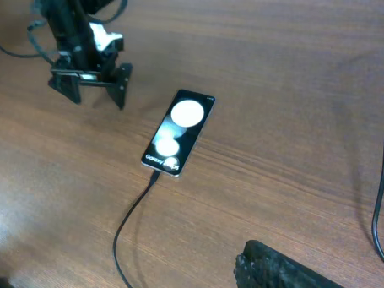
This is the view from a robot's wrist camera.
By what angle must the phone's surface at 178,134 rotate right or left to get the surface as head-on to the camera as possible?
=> turn it right by 4 deg
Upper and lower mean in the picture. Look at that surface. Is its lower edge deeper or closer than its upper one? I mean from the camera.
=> closer
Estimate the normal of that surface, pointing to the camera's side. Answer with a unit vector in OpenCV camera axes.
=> x=-0.02, y=-0.49, z=-0.87
